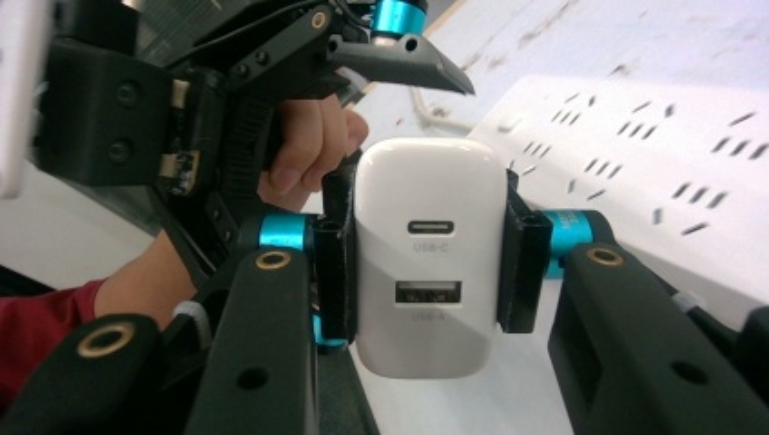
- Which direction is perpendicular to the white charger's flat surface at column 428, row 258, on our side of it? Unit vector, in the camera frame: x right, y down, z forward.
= (-0.02, 0.17, -0.99)
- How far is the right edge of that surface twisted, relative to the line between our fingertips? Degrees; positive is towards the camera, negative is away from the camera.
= 2
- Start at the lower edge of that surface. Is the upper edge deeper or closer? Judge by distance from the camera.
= closer
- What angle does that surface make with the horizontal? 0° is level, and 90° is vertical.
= 63 degrees
